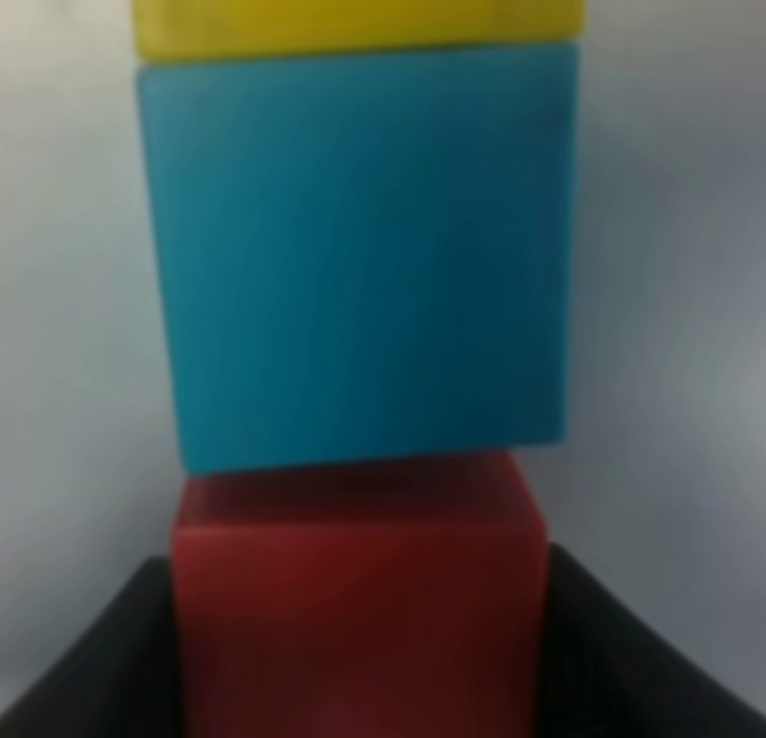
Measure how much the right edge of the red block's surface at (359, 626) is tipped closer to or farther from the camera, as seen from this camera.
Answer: farther from the camera by 4 degrees
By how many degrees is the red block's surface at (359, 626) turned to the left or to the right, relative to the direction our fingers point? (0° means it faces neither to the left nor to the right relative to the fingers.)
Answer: 0 degrees
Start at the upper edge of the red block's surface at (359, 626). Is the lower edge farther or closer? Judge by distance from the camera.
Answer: farther
